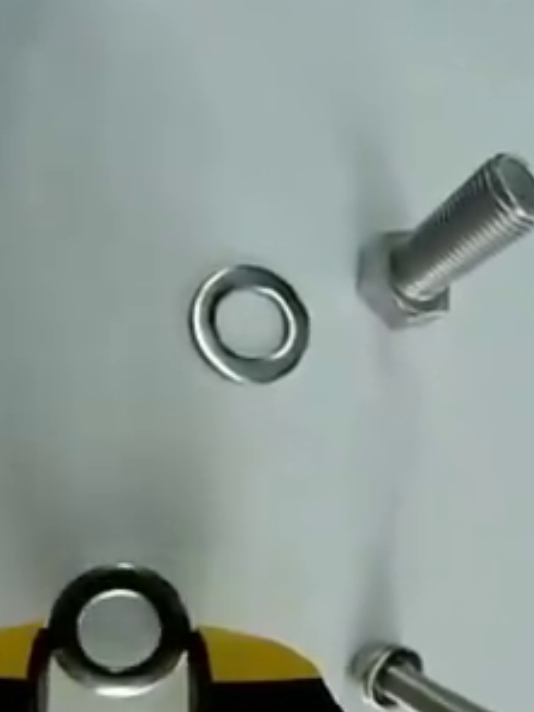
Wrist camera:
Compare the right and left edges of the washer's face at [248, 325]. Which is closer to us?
The left edge.
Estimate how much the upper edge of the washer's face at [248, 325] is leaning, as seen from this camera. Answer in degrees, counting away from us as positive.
19
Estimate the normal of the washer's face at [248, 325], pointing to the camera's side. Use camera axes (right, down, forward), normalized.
(0.29, -0.26, -0.92)
